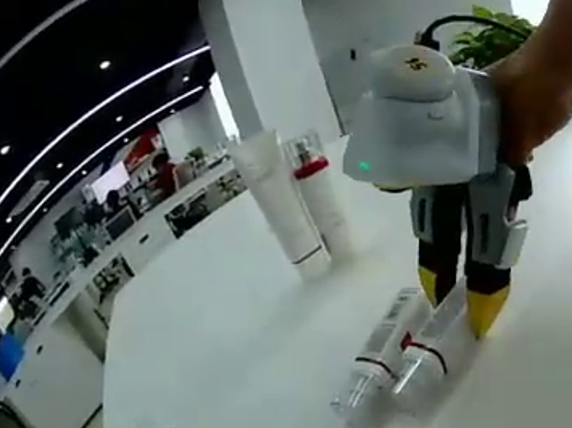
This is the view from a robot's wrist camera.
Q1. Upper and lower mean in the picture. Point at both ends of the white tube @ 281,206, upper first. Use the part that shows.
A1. 246,136 and 321,274

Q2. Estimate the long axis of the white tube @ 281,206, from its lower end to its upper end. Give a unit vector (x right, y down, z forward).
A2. x=-0.49, y=-0.84, z=-0.21

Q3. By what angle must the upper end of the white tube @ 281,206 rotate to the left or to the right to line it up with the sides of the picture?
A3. Turn it 28° to the right.

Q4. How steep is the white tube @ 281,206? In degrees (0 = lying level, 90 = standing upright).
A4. 85°.

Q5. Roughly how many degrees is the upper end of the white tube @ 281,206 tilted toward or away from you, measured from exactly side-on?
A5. 11° toward me.

